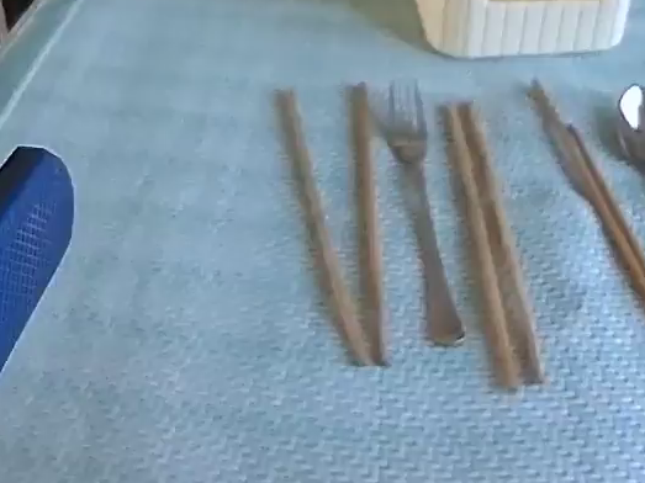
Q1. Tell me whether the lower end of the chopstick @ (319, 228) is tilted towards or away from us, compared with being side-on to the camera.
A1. towards

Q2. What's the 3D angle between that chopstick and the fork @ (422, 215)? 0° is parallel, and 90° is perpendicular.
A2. 9°

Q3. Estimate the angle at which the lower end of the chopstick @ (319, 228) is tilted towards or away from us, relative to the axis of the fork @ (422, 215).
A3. 1° away

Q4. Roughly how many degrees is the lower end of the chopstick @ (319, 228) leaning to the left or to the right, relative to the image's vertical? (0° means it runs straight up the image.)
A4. 15° right

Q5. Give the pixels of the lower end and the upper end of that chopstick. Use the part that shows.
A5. (358, 365) and (282, 90)

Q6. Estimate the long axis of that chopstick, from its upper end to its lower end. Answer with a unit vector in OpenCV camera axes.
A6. (0.19, 0.72, -0.67)

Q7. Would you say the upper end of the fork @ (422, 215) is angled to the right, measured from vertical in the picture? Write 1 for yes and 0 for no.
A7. 0

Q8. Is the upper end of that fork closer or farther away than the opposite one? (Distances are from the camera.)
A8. farther away

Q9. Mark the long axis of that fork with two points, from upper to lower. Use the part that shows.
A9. (396, 85) and (448, 345)

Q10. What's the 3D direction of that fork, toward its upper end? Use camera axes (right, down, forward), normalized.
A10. (-0.03, -0.73, 0.68)

